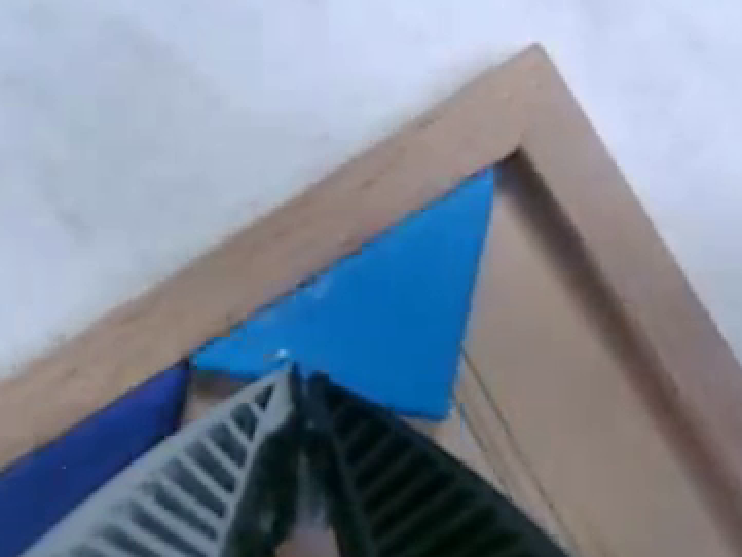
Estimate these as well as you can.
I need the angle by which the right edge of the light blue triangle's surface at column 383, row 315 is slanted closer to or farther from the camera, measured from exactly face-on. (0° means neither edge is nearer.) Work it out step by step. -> Normal (right, down, forward): x=0.04, y=0.08, z=-1.00
Result: farther by 3 deg
